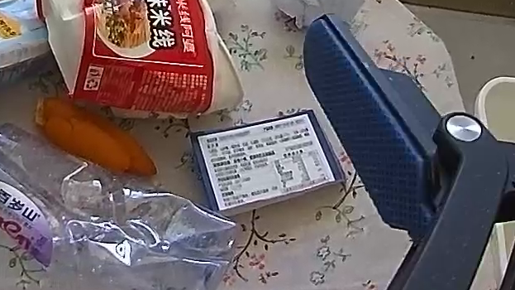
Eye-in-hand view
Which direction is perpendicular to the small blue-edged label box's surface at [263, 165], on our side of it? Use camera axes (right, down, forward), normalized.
[0.29, -0.45, -0.85]

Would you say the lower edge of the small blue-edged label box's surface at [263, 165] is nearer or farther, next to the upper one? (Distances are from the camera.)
nearer

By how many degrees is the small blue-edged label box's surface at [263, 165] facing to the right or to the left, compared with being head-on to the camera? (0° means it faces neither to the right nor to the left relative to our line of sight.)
19 deg right

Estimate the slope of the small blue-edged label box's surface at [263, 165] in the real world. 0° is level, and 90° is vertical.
1 deg

